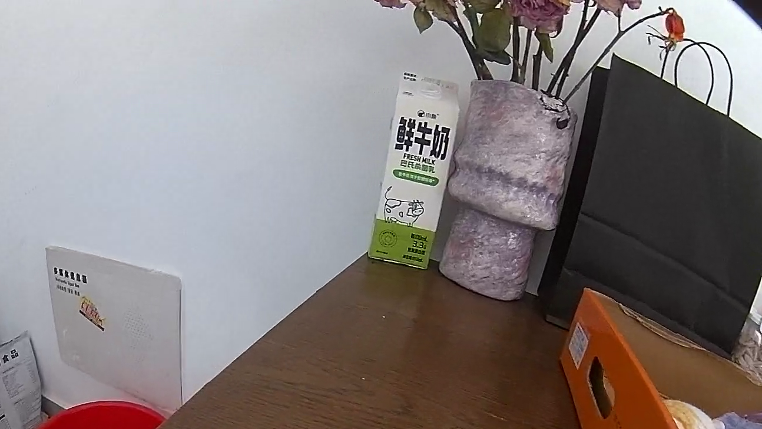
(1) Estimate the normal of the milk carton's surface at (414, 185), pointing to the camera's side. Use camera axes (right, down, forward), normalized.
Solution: [0.00, 0.17, -0.99]
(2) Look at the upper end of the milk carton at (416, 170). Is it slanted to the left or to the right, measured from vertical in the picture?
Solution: To the right
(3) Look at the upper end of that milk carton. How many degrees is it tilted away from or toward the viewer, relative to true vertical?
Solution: Away from the viewer by 1 degree
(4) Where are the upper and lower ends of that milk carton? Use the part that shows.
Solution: (431, 78) and (397, 263)
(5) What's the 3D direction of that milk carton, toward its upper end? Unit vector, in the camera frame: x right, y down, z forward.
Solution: [0.19, -0.97, -0.16]
